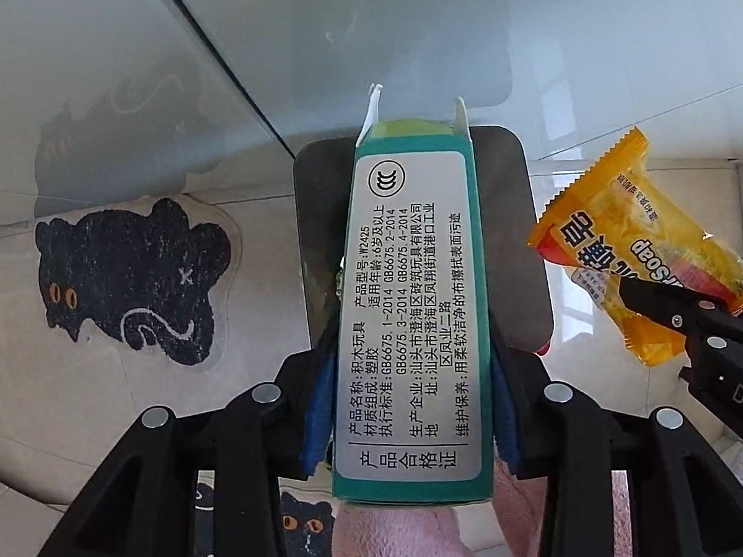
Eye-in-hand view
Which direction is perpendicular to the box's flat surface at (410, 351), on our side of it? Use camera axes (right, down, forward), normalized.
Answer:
x=-0.15, y=-0.40, z=-0.90
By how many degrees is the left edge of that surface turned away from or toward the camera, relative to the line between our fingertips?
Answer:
Away from the camera by 3 degrees.
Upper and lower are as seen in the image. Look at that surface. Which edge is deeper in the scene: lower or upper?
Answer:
The upper edge.
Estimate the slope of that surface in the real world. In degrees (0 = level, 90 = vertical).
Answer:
33 degrees.
